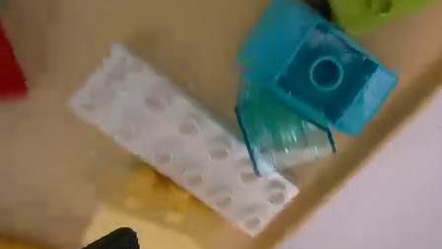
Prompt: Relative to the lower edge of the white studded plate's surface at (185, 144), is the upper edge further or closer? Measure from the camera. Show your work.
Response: Normal (right, down, forward): x=-0.11, y=0.34, z=-0.93
Result: Closer

